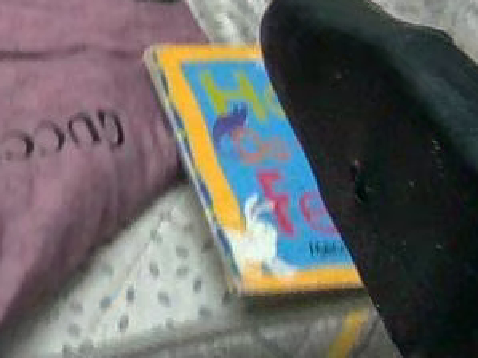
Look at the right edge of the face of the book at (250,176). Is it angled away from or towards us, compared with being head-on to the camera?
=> away from us
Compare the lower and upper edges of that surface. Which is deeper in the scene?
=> the upper edge
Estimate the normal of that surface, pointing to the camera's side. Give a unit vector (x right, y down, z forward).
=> [0.31, -0.58, -0.75]
